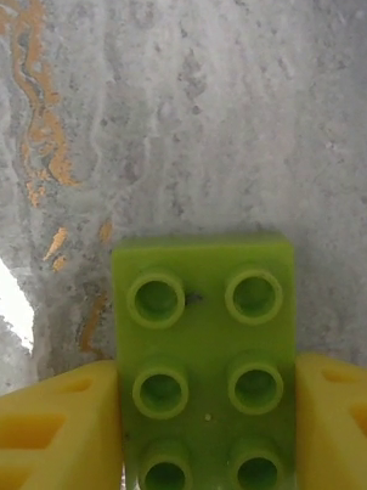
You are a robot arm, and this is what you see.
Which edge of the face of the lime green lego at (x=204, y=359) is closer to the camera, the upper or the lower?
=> upper
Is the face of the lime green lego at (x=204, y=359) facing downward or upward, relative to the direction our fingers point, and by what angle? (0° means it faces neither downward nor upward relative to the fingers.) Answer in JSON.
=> {"direction": "up", "degrees": 19}
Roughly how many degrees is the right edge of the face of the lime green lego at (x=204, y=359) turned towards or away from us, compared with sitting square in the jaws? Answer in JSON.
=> {"direction": "away", "degrees": 2}
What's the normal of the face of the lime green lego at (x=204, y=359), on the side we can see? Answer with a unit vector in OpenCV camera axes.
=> (-0.01, 0.21, -0.98)
